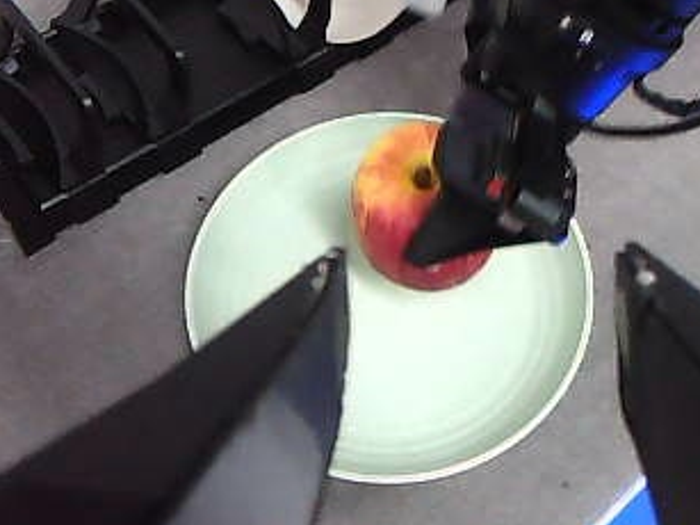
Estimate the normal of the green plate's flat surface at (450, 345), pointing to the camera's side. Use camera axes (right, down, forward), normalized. [-0.05, -0.48, -0.87]
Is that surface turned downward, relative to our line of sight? no
